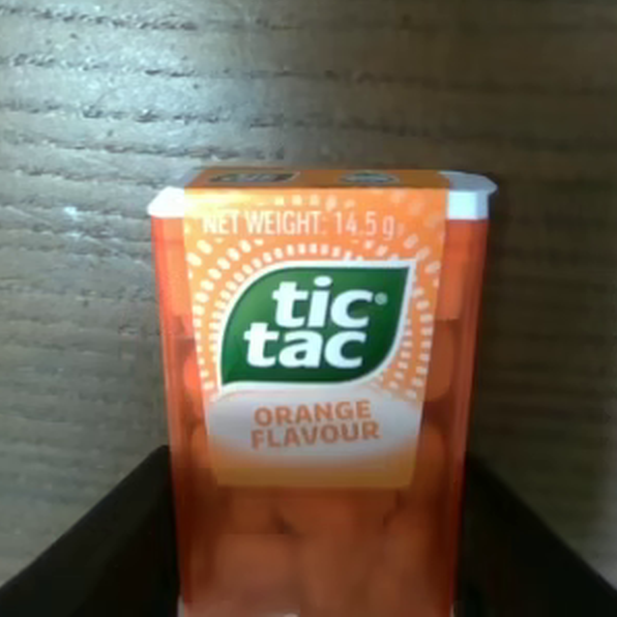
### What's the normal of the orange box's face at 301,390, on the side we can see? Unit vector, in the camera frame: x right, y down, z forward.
(0.01, 0.31, -0.95)

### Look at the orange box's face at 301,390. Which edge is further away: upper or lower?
lower

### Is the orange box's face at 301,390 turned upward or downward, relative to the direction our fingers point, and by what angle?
up by 14°

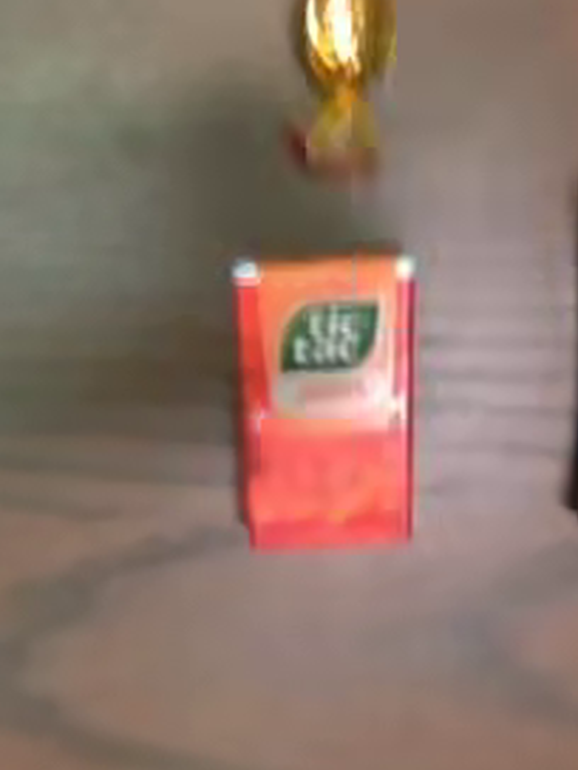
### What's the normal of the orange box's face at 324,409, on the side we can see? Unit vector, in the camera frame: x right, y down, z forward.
(0.07, 0.25, -0.96)

